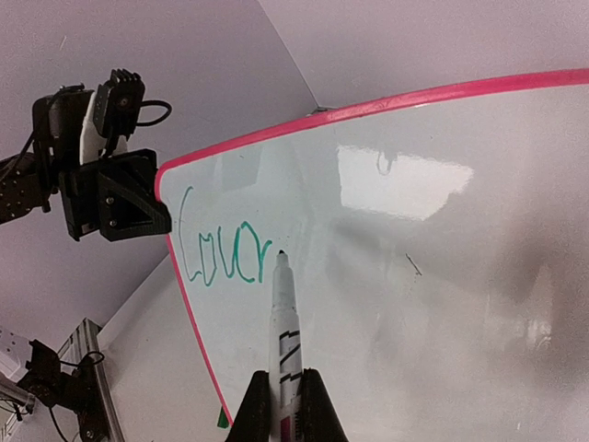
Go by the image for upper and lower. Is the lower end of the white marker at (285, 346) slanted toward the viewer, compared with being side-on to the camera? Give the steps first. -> Ends: lower (287, 441); upper (283, 250)
Axis, upper to lower (right, down, forward): x=0.04, y=0.56, z=-0.83
Result: yes
